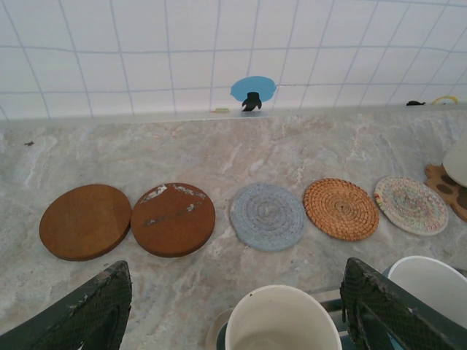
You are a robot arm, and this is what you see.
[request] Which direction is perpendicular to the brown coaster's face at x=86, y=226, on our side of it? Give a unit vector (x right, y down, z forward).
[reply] (0.08, -0.66, -0.75)
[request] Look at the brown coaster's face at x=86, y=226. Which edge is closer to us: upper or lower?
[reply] Lower
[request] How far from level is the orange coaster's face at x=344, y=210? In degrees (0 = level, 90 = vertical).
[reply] 1°
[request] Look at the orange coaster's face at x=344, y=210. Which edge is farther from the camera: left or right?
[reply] Right
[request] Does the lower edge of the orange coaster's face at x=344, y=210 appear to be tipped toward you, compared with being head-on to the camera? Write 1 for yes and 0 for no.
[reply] 1
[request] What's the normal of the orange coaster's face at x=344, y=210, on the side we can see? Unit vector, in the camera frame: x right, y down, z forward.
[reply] (0.08, -0.66, -0.75)
